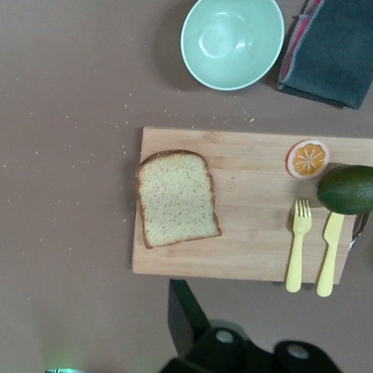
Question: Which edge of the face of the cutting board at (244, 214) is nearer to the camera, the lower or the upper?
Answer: upper

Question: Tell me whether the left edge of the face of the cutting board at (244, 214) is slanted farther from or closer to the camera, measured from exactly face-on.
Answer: closer

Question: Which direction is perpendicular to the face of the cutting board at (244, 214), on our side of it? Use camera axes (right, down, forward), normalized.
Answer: (0.18, 0.36, -0.91)

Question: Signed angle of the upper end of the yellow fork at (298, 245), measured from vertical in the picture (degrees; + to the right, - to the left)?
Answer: 8

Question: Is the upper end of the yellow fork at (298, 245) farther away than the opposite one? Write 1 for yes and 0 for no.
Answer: 0

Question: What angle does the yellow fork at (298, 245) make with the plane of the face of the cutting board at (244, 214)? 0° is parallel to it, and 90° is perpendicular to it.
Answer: 3 degrees

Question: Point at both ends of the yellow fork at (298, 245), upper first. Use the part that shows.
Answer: (304, 199) and (291, 292)

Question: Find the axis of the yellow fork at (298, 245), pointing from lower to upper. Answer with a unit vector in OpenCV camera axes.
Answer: (0.01, -0.91, -0.41)

